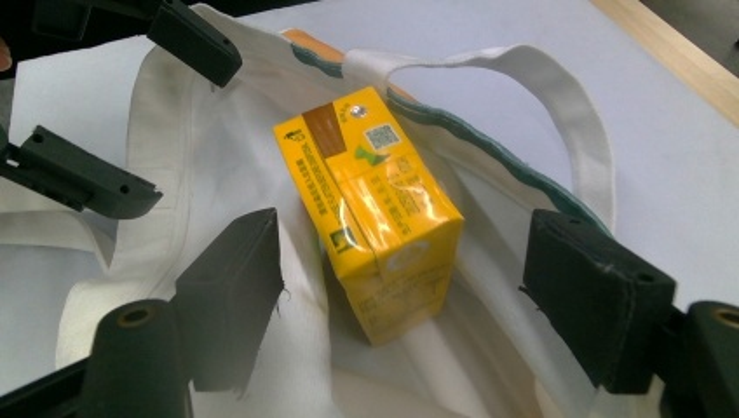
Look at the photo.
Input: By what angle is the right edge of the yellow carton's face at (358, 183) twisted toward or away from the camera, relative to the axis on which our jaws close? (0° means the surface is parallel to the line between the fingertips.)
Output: Toward by 7 degrees
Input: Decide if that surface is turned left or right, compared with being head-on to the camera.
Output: Left
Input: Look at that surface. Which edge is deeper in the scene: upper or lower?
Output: Upper
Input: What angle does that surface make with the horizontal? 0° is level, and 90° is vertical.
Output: 7 degrees
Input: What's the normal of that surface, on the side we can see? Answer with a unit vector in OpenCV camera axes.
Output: x=-0.11, y=-0.46, z=-0.88
